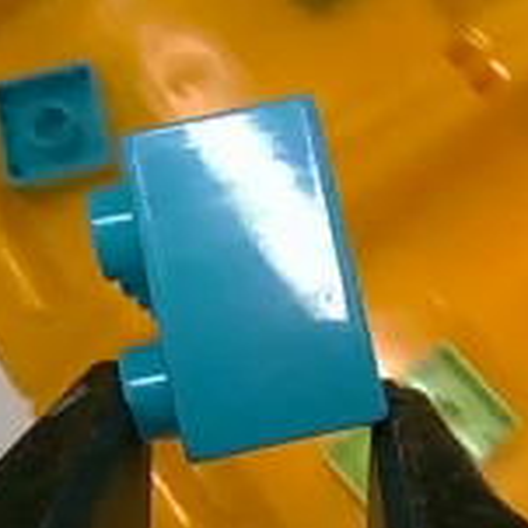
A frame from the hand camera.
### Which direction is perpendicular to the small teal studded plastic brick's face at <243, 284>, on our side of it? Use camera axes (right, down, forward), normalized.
[-0.05, -0.09, -0.99]

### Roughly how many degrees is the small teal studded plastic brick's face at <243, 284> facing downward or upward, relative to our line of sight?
Upward by 5 deg

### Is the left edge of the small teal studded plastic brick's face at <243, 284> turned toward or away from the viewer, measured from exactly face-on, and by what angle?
Away from the viewer by 3 deg

